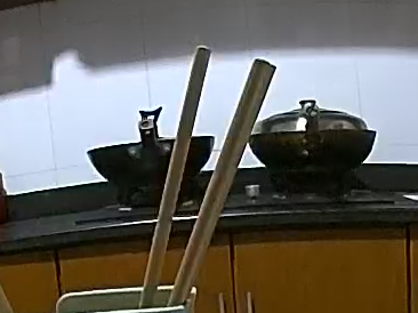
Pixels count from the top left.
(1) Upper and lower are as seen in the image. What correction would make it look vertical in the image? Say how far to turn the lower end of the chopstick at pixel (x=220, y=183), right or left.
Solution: Turn it right by 20°.
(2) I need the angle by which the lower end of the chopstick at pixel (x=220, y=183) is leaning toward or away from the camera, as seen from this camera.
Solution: Away by 2°.
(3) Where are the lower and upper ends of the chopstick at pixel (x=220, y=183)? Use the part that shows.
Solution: (x=176, y=307) and (x=266, y=60)
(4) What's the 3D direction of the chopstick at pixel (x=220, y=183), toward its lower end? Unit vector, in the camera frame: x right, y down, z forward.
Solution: (-0.33, 0.94, 0.00)
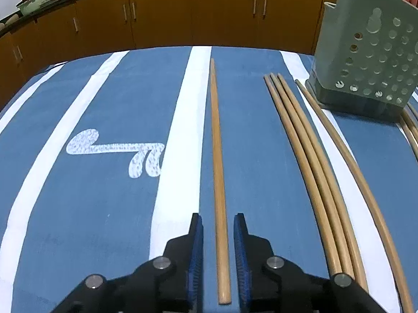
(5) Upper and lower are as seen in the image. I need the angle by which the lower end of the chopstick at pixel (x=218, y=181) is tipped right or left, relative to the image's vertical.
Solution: Right by 3°.
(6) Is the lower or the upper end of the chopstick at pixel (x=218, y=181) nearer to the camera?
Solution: Lower.
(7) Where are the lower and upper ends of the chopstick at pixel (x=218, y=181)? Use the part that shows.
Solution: (x=225, y=304) and (x=212, y=58)
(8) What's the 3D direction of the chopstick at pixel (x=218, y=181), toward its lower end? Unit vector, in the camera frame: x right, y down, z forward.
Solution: (0.01, 0.75, -0.66)
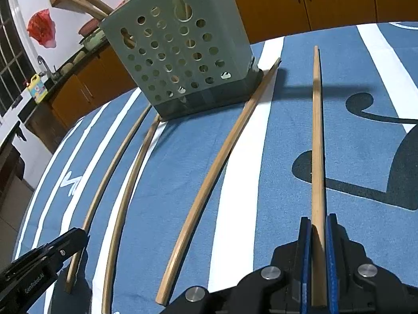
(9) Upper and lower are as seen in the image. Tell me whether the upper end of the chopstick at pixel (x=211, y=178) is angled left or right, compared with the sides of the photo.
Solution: Right.
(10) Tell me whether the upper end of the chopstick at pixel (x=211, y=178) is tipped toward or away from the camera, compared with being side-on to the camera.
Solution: Away.
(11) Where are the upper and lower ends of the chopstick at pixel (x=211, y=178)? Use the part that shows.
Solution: (x=280, y=58) and (x=160, y=304)
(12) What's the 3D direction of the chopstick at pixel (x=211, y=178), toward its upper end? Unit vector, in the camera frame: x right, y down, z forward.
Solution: (0.43, -0.76, 0.48)
